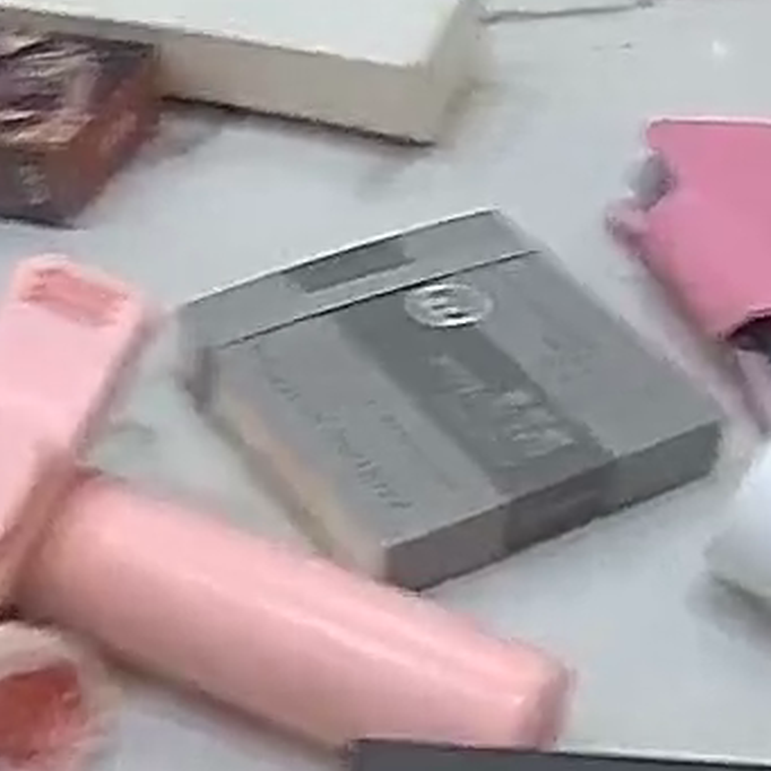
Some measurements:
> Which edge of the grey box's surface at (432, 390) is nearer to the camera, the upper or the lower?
The lower edge.
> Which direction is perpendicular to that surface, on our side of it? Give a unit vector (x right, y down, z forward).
[0.07, -0.77, -0.63]
